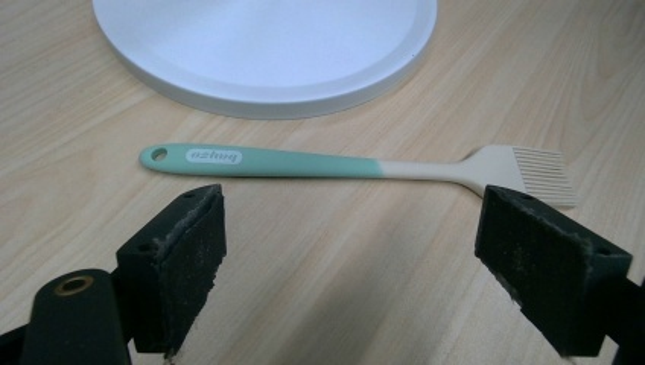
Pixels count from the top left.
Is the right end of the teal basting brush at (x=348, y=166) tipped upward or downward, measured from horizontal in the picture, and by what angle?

Downward by 2 degrees.

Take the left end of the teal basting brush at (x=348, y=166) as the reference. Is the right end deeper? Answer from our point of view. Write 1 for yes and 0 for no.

1

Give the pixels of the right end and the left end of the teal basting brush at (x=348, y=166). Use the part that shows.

(x=579, y=176) and (x=139, y=158)

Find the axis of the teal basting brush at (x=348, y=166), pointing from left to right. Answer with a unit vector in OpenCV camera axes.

[1.00, 0.04, 0.07]

